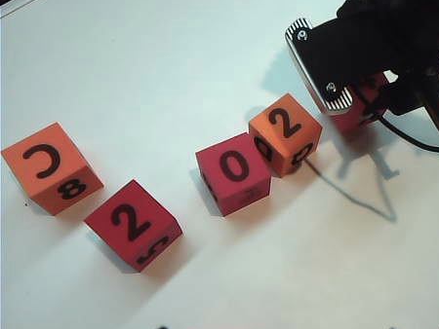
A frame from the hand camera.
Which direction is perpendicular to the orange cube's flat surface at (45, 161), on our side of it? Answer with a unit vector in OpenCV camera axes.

(-0.04, -0.38, -0.92)

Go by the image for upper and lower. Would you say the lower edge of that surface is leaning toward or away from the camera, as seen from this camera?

Toward.

